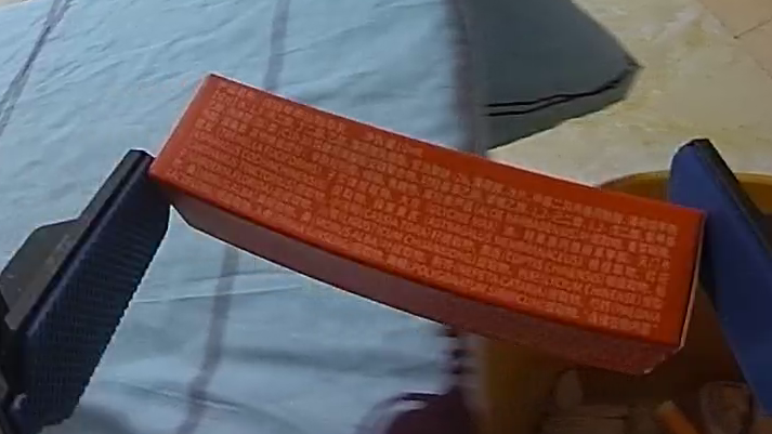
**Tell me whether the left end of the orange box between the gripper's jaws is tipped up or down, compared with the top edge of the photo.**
up

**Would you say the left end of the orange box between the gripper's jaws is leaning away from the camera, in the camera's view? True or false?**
true

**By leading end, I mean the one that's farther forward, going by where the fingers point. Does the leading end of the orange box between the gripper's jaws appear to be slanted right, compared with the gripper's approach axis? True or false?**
false

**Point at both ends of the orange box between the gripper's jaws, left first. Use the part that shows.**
[167, 125] and [693, 309]

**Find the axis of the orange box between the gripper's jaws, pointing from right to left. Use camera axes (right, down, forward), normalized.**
[-0.92, -0.34, 0.21]

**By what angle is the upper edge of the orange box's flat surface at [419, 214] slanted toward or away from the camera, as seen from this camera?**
away by 23°

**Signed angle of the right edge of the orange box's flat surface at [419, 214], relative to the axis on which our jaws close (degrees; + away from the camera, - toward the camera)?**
-2

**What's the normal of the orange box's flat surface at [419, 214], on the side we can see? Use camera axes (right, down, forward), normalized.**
[-0.07, -0.39, -0.92]

